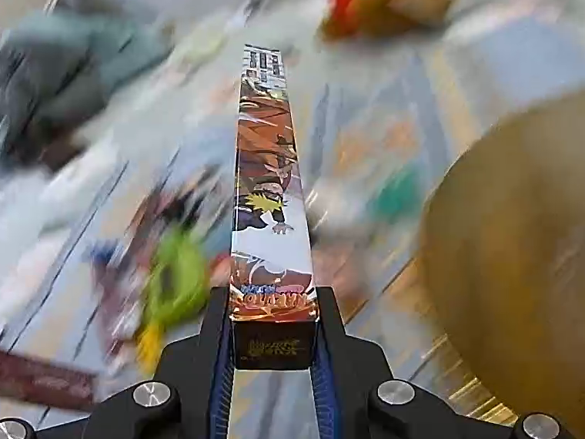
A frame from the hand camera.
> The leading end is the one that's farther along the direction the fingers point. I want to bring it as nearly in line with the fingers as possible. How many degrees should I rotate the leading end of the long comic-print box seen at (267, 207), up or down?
Turn it down by 21°
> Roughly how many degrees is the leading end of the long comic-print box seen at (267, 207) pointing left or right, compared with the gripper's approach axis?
Left by 1°
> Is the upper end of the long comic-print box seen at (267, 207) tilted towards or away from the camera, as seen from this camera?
Away
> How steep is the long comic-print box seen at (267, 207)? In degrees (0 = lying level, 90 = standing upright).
4°
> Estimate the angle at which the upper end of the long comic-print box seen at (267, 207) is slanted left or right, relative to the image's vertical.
Left by 2°
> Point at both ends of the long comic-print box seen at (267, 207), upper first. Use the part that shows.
(261, 43) and (273, 371)
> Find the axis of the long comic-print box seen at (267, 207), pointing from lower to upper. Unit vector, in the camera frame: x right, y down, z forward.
[-0.06, -0.65, 0.76]
